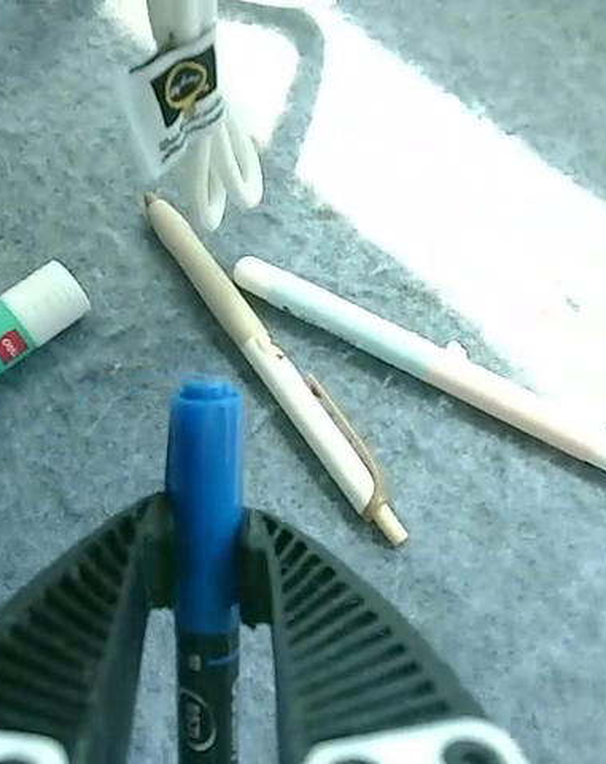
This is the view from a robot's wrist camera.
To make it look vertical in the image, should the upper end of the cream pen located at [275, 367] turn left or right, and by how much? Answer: turn it 37 degrees right
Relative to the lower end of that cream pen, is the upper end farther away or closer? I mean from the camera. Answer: farther away
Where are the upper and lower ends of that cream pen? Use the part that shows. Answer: [146, 195] and [405, 539]
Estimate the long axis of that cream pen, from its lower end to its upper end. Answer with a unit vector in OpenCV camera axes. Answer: x=-0.59, y=-0.77, z=0.25
